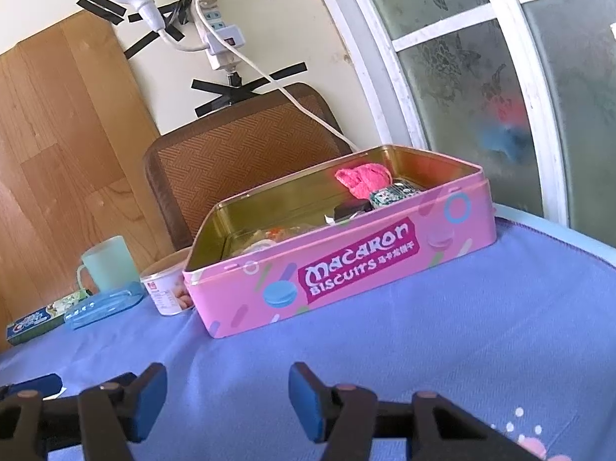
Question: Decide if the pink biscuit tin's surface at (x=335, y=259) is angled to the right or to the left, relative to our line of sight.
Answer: right

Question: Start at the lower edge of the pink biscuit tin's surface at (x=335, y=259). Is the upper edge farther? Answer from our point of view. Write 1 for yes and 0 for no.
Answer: 0

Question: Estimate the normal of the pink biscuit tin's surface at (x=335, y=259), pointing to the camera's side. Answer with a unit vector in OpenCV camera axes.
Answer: [0.13, 0.30, -0.95]

